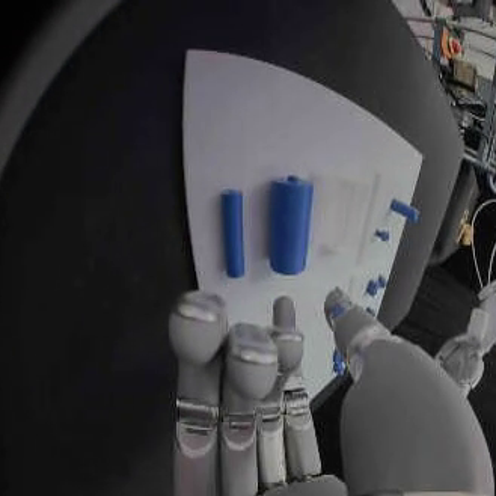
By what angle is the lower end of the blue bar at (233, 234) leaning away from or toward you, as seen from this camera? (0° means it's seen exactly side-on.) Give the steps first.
Ends: lower (236, 277); upper (231, 190)
Axis, upper to lower (right, down, forward): x=0.05, y=0.94, z=0.35
Result: 18 degrees away.
